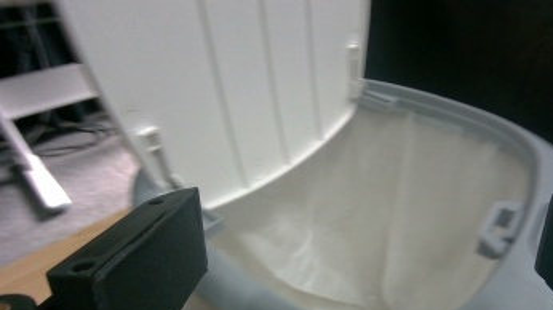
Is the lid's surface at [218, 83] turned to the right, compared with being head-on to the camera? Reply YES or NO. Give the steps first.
Normal (right, down, forward): (0.69, 0.26, -0.68)
Result: YES
